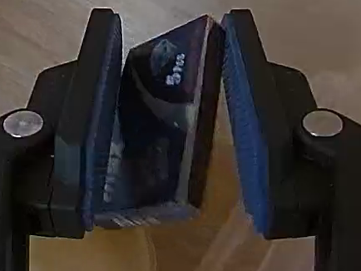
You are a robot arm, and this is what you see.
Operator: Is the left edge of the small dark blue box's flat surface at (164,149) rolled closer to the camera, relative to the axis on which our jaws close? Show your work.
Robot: Normal (right, down, forward): x=-0.48, y=-0.47, z=-0.74
Line between the fingertips: x=1.00, y=0.00, z=0.03
Result: No
